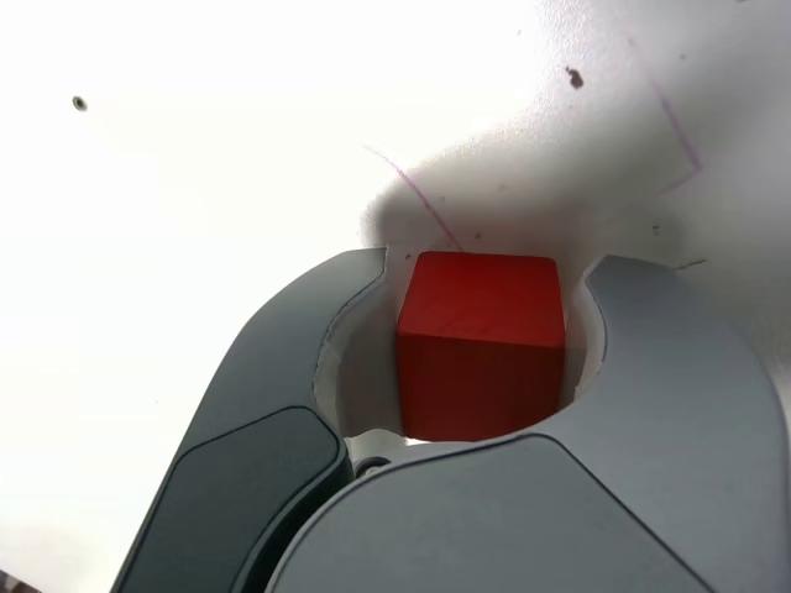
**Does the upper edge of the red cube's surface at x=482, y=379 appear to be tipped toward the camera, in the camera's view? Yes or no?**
Yes.

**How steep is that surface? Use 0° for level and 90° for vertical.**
5 degrees.

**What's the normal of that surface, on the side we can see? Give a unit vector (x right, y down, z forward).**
[-0.22, 0.51, -0.83]

